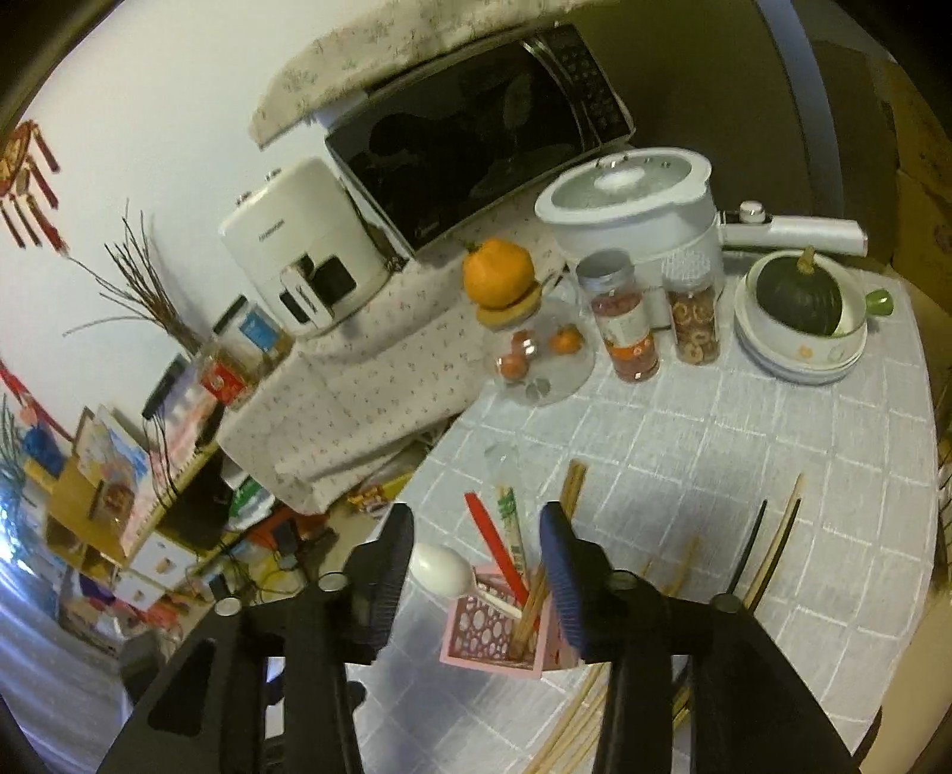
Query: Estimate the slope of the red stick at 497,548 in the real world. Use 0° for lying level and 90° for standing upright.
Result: 56 degrees
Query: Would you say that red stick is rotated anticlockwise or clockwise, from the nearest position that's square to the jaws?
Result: anticlockwise
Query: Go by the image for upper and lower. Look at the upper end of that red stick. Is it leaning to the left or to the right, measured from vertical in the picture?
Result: to the left
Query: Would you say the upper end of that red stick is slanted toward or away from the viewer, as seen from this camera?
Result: toward the viewer
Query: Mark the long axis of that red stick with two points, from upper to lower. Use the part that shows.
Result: 468,492 and 526,603
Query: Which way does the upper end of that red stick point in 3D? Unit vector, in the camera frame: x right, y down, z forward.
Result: (-0.41, -0.90, -0.10)
